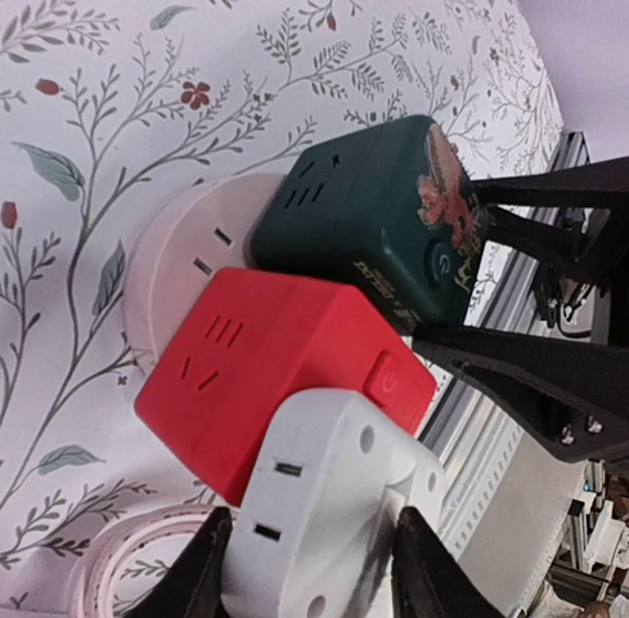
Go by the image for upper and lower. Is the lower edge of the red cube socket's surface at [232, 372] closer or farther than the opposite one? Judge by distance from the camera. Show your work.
Normal (right, down, forward): [-0.56, -0.51, -0.65]
Result: closer
